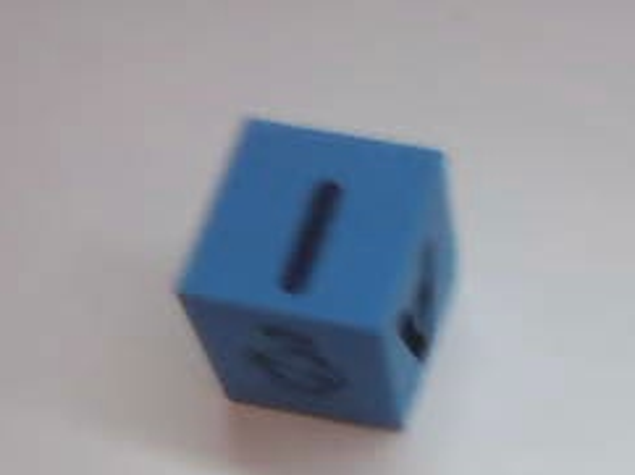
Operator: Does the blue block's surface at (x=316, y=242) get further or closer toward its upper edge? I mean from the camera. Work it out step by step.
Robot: Normal (right, down, forward): (-0.16, -0.59, -0.79)
Result: Further.
